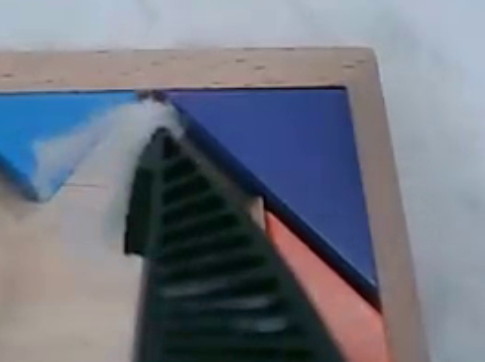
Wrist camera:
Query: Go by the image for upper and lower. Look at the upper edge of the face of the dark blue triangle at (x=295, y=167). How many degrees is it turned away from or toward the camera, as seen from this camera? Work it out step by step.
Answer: Normal (right, down, forward): [0.47, -0.11, -0.88]
Result: Away from the camera by 9°.
